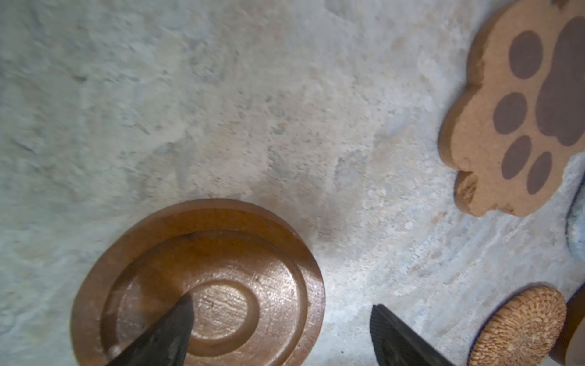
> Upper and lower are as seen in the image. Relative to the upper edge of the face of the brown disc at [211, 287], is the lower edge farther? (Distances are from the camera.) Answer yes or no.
Yes
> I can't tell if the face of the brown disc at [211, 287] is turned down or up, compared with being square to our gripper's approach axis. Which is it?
Up
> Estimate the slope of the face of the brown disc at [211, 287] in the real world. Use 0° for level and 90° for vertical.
3°
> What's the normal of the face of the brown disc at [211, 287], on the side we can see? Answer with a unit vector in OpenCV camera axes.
(0.24, 0.18, -0.95)
